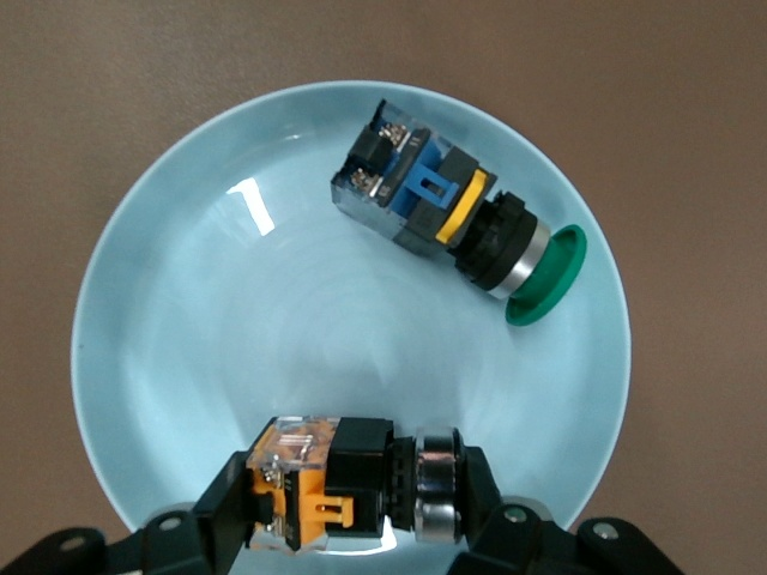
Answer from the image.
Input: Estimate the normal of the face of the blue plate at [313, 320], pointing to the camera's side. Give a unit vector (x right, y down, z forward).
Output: [0.05, 0.04, -1.00]
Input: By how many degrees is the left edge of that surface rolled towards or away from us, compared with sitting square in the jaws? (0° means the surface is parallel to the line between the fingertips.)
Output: 4° towards
